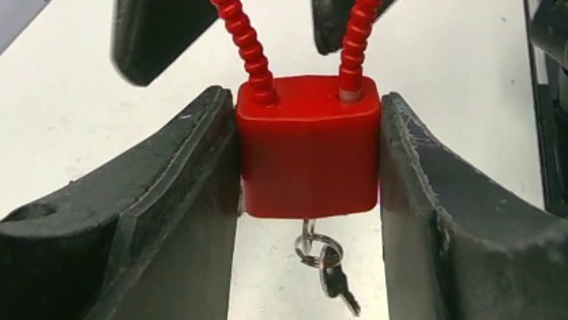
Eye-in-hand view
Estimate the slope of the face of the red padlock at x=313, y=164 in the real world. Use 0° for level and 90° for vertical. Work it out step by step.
Normal (right, down, forward): (-0.03, 0.50, -0.87)
Up: (-0.22, -0.64, -0.74)
Result: 71°
